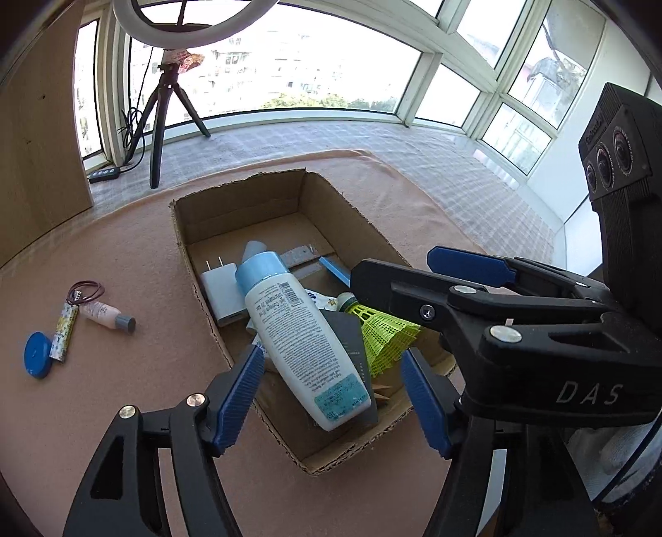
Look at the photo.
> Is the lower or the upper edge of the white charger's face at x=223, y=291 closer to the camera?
the lower edge
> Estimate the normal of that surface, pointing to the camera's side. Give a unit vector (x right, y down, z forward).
[0.34, -0.50, -0.80]
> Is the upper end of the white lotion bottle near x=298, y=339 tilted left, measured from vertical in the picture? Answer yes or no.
yes
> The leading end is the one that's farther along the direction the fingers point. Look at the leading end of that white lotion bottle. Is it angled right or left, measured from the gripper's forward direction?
left
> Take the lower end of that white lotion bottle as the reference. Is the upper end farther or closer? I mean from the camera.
farther
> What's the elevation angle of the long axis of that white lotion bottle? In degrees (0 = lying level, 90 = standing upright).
4°
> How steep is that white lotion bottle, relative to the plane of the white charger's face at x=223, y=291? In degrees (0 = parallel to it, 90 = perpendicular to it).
13°
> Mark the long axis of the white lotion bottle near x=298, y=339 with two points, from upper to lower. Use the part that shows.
x=255, y=254 and x=347, y=420
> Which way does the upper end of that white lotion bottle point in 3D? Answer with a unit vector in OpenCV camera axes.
[-0.50, -0.70, 0.51]
